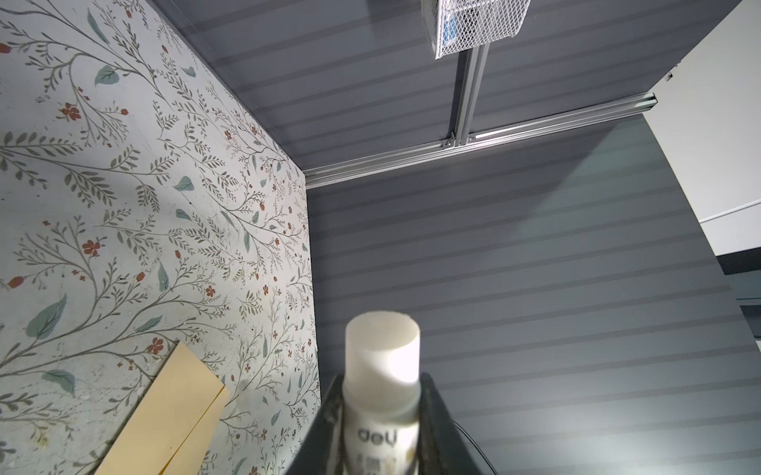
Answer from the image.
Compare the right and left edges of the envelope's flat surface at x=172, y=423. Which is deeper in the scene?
The right edge
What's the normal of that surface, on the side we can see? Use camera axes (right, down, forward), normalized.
[0.98, -0.19, -0.11]
